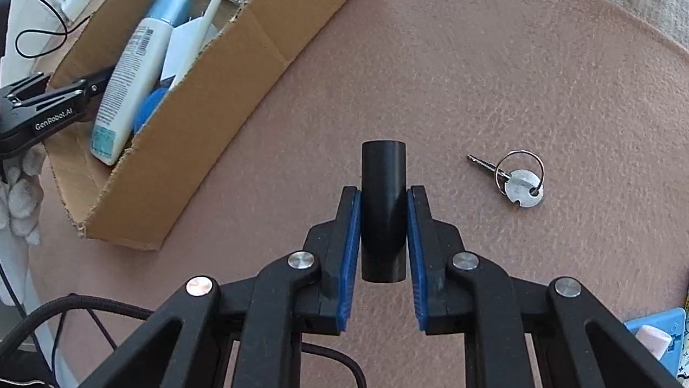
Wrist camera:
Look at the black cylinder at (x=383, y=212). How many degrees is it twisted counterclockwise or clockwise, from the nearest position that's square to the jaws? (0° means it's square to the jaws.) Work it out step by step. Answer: Ends: upper (x=383, y=140); lower (x=383, y=283)
Axis, lower to upper (right, down, forward): [0.01, -1.00, -0.07]
Fingers: [0.10, -0.49, 0.87]
Result: 0°
